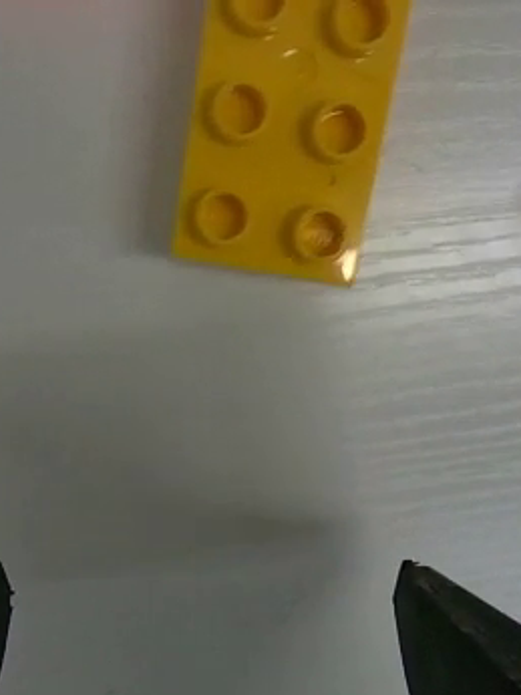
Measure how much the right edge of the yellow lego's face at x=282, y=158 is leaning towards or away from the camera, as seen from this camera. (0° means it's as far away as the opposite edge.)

6° away from the camera

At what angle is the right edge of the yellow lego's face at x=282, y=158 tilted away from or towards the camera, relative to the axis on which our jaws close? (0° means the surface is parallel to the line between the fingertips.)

2° away from the camera

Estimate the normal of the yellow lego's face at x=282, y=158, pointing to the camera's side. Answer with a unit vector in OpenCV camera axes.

x=0.07, y=0.15, z=-0.99

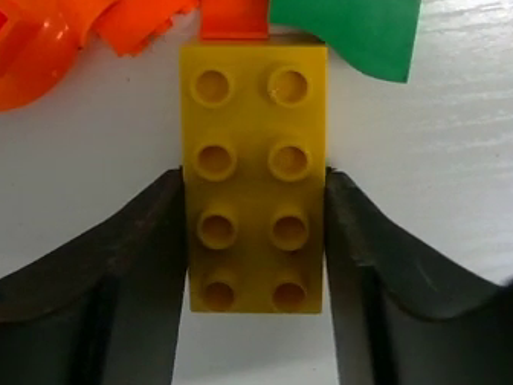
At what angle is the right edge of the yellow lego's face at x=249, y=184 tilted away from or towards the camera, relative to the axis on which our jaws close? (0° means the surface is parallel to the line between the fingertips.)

4° towards the camera

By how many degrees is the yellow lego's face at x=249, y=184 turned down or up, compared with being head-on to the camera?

22° down

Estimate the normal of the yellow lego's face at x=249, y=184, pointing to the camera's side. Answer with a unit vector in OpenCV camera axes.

x=-0.10, y=0.38, z=-0.92

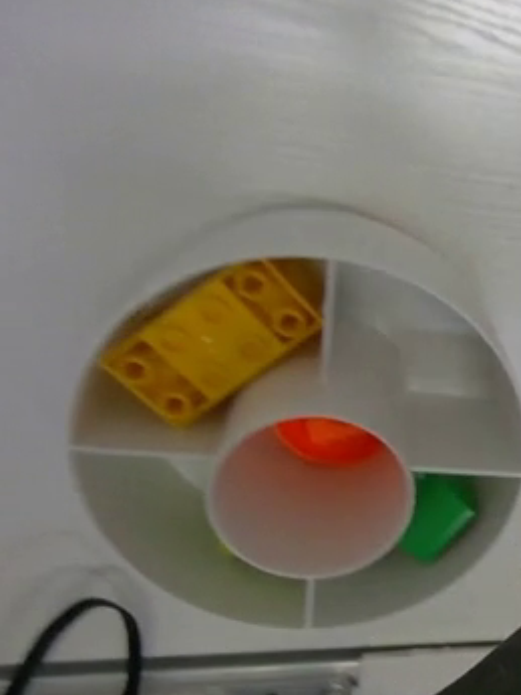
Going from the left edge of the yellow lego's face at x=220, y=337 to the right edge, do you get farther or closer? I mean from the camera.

closer

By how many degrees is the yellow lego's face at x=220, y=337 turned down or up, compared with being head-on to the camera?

20° down

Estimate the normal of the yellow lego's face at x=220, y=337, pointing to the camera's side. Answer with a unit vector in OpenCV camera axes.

x=-0.11, y=0.35, z=-0.93

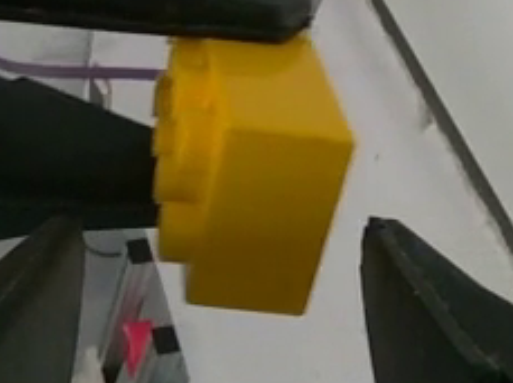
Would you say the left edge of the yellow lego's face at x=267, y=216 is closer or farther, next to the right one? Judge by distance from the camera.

closer

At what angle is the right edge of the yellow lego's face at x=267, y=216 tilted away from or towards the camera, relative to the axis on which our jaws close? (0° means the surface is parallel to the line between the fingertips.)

5° away from the camera

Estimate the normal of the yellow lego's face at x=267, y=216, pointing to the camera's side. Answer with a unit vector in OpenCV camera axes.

x=0.11, y=0.54, z=-0.84

